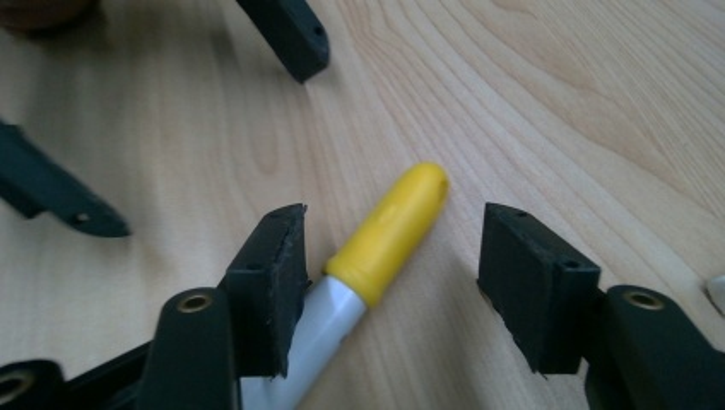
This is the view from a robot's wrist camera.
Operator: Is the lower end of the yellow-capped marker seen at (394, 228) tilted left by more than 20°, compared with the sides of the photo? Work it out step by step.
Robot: Ends: lower (348, 290); upper (440, 167)
Result: yes
